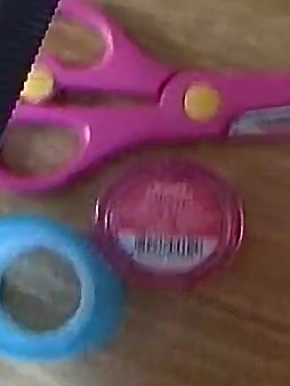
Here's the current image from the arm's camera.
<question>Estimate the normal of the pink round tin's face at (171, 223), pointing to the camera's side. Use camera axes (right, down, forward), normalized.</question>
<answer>[-0.23, -0.12, -0.97]</answer>
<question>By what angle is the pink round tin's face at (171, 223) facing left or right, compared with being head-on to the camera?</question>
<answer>11° left</answer>
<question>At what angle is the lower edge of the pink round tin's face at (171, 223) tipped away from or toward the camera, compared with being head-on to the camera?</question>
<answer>5° toward the camera</answer>
